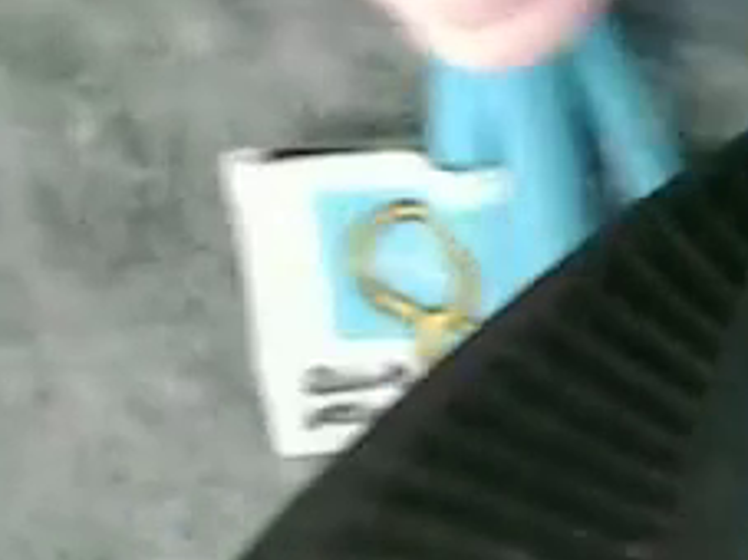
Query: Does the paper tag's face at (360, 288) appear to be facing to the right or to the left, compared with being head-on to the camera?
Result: Left
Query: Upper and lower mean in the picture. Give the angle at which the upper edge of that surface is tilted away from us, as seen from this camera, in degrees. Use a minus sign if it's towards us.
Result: -37
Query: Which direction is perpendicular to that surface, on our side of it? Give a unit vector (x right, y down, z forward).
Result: x=-0.33, y=0.56, z=-0.76
